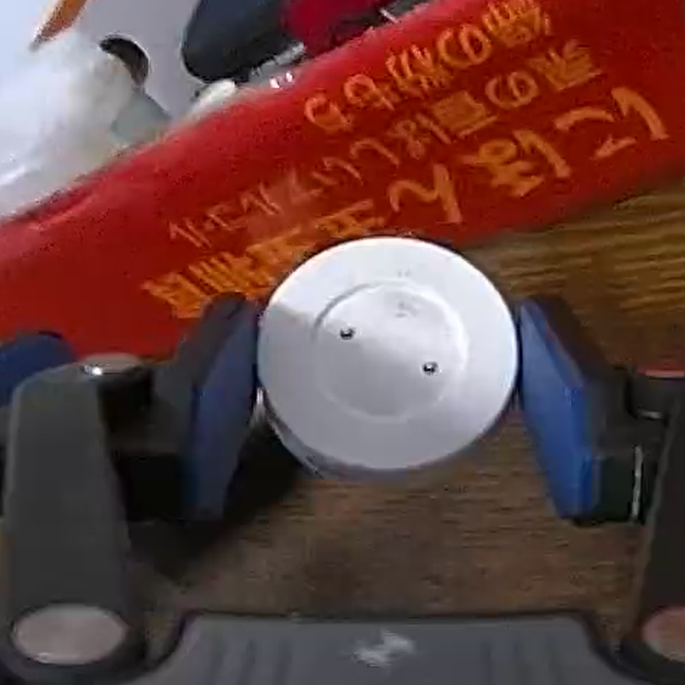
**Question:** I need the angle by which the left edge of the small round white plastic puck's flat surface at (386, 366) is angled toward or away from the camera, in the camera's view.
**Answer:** Away by 4°

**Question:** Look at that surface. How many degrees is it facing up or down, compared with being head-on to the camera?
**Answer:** Up by 16°

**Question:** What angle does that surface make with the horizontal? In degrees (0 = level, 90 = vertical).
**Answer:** 40°

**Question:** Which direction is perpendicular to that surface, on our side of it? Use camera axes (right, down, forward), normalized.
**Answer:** x=-0.11, y=-0.30, z=-0.95

